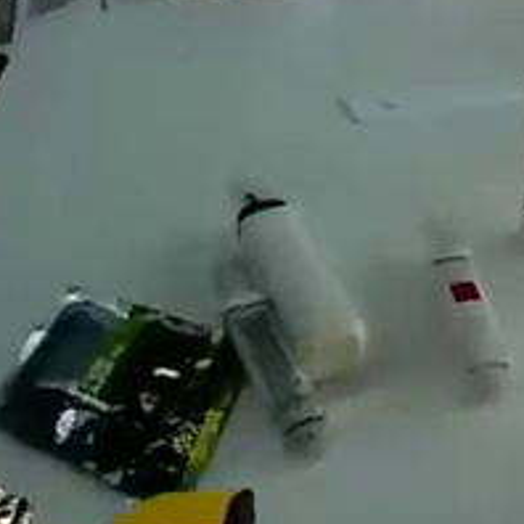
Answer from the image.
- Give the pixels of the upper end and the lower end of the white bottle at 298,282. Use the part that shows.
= 250,192 and 351,370
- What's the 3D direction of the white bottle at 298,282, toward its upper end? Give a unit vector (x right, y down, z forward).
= (-0.32, -0.62, 0.72)
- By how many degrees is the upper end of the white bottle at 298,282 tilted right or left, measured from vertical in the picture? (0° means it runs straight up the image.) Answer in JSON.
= {"direction": "left", "degrees": 30}
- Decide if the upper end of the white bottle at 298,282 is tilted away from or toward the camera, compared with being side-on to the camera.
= Away.
